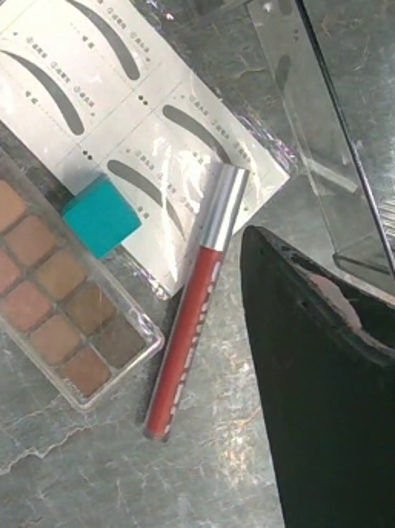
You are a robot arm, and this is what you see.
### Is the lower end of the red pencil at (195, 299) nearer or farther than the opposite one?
Farther.

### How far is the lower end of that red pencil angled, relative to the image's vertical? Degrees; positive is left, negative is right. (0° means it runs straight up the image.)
16

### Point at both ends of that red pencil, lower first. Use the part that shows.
(154, 440) and (233, 166)

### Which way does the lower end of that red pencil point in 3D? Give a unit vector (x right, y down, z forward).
x=-0.28, y=0.95, z=0.10

